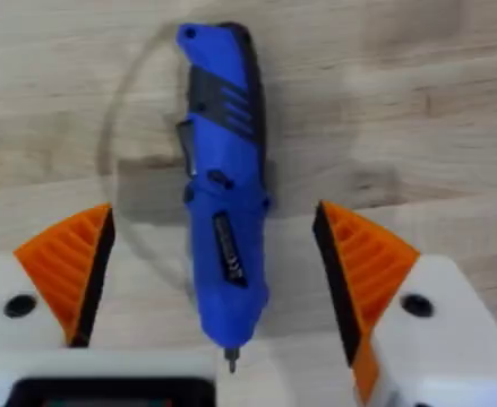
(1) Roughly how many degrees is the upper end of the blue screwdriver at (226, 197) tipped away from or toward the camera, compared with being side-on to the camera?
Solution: toward by 9°
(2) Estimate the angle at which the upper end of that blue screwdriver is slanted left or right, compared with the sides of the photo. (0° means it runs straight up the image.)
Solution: left by 1°
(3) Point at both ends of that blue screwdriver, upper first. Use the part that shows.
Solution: (223, 22) and (229, 372)
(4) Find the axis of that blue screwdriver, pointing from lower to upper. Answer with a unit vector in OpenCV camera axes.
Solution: x=-0.01, y=-0.99, z=-0.15
